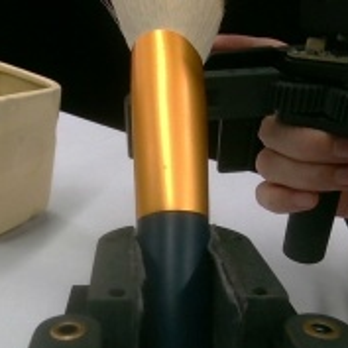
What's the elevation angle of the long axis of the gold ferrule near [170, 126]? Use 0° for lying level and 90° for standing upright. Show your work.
Ends: upper [164, 29]; lower [176, 215]
Axis, lower to upper (right, down, forward): [-0.07, -0.95, 0.32]
Up: [0.24, -0.89, -0.38]
Result: 45°.
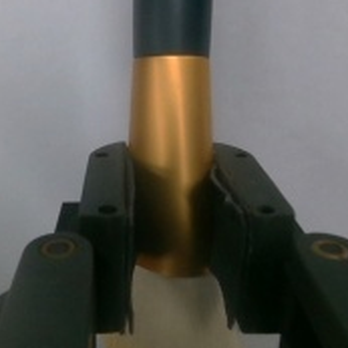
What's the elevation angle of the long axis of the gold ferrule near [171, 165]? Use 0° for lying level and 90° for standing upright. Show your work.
Ends: lower [173, 276]; upper [169, 56]
Axis, upper to lower (right, down, forward): [0.01, 0.99, 0.17]
Up: [-0.03, 0.08, -1.00]
Result: 5°.
